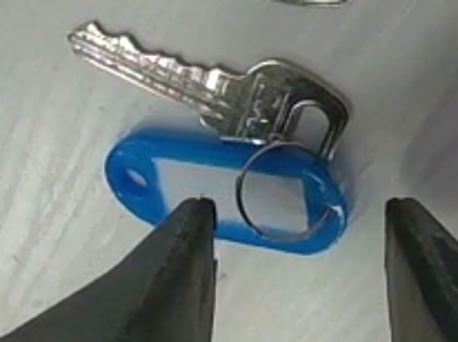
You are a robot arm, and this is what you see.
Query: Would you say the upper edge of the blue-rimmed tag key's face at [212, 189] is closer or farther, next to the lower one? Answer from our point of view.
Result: closer
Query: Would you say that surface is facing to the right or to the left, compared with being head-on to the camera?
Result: to the left
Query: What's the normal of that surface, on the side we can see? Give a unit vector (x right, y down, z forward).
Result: x=-0.35, y=0.54, z=-0.77
